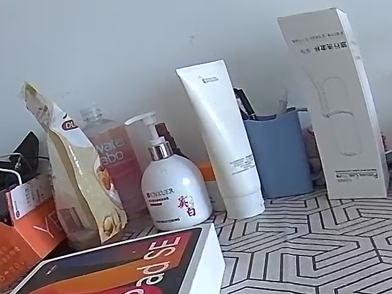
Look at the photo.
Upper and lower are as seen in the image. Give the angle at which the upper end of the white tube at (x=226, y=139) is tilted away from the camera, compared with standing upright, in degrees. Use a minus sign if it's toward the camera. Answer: 3
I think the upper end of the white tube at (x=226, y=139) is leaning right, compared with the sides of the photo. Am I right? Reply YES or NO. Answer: NO
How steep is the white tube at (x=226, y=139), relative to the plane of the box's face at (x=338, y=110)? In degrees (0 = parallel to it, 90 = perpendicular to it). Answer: 3 degrees
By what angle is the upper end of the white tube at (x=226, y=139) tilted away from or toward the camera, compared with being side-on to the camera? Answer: toward by 4 degrees
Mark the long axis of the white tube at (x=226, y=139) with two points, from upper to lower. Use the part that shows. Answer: (x=199, y=63) and (x=248, y=217)
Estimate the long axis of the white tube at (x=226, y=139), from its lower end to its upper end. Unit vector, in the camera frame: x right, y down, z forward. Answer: x=-0.28, y=-0.96, z=-0.06
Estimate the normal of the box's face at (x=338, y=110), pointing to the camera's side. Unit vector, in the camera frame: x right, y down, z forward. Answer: x=-0.44, y=0.24, z=-0.86
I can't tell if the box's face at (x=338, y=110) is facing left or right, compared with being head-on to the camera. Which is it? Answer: left
